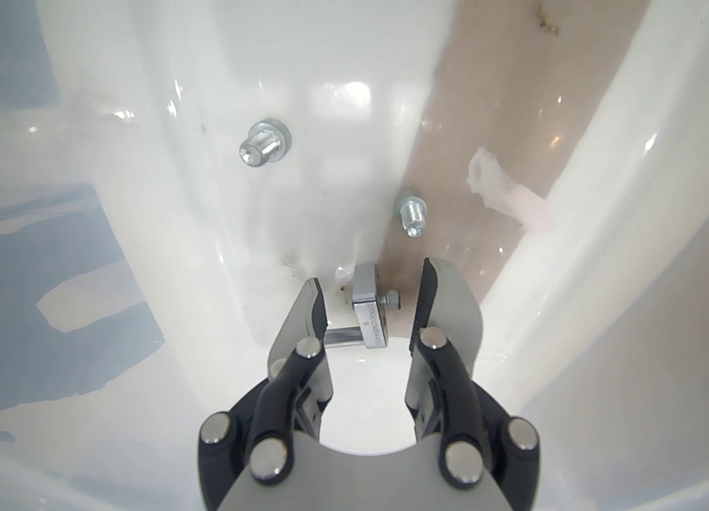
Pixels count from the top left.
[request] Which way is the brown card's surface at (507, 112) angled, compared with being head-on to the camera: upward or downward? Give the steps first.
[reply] Normal (right, down, forward): (0.02, 0.58, -0.82)
Result: Down.
